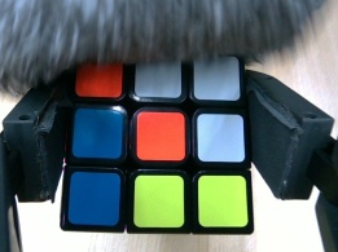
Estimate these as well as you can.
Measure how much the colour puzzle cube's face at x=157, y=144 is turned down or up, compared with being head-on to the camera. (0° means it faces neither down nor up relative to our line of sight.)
5° up

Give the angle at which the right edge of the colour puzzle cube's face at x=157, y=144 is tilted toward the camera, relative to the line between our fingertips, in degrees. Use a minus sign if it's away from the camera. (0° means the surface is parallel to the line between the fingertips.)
1

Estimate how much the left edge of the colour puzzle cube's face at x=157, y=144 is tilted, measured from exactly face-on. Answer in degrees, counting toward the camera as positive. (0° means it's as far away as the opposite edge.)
4

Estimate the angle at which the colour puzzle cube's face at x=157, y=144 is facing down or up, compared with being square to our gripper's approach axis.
32° up

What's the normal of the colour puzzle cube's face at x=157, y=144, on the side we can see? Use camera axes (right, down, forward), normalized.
(0.10, -0.15, -0.98)

